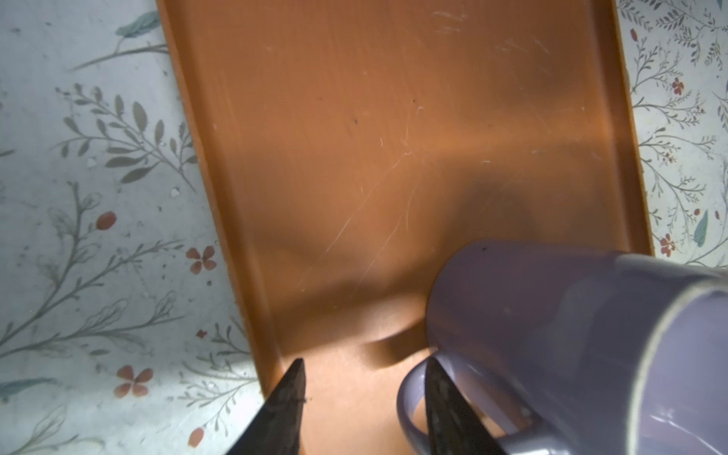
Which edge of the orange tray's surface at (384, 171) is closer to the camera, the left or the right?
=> The left edge
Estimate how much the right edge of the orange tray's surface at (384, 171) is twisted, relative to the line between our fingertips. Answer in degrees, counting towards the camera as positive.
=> -16
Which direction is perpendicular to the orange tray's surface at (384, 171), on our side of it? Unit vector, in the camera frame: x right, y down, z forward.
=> (0.28, 0.01, -0.96)
